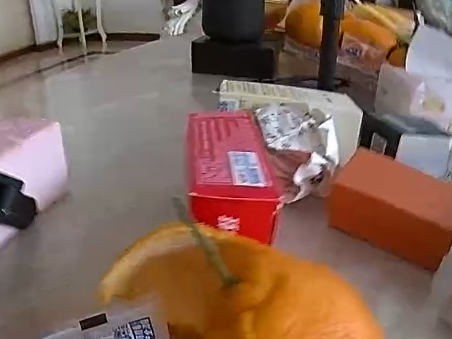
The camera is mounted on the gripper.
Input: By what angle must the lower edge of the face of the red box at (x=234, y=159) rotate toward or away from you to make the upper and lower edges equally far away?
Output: Turn it away from me by 65°
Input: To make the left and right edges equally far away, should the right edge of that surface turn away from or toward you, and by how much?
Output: Turn it toward me by 5°
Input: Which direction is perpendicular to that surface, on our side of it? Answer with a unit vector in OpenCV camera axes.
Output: x=0.03, y=-0.90, z=-0.44
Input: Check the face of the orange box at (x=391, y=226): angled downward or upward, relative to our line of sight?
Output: Down
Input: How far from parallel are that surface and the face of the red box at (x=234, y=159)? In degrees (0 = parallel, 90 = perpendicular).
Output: 86°
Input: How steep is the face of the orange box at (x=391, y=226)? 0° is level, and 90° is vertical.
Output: 87°
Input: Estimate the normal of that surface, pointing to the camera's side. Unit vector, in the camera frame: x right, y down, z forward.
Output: x=-0.43, y=0.32, z=-0.85
